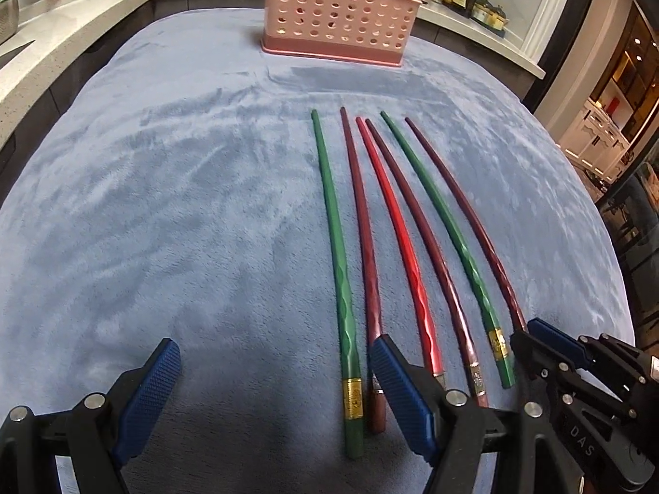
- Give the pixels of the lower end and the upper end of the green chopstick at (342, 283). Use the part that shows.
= (354, 458) and (313, 109)
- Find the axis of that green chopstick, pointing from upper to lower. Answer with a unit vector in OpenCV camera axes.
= (0.11, 0.87, -0.48)
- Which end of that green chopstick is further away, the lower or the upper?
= the upper end
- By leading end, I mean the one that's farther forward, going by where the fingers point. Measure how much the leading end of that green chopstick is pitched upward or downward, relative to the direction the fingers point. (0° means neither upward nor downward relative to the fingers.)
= 47 deg upward
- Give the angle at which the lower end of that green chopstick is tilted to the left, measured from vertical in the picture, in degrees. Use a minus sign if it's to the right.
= -7
